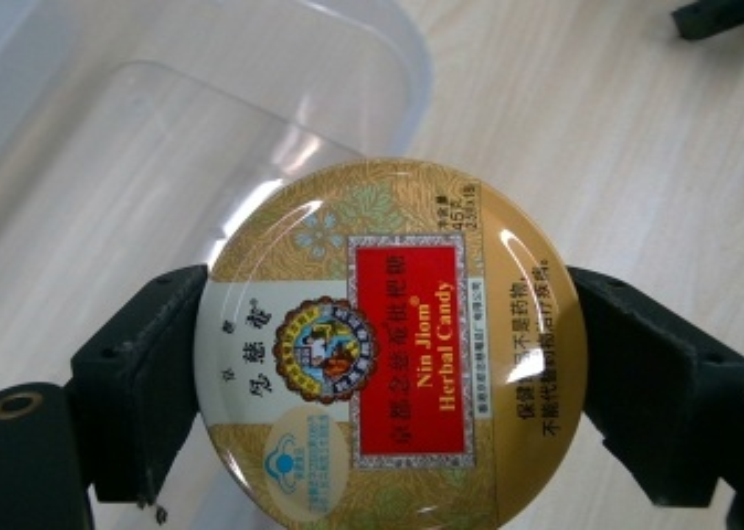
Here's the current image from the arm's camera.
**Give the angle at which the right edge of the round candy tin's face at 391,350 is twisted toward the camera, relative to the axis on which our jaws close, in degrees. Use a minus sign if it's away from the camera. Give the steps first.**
Normal (right, down, forward): [0.06, -0.09, -0.99]
Line between the fingertips: [1.00, 0.00, 0.07]
Result: 1

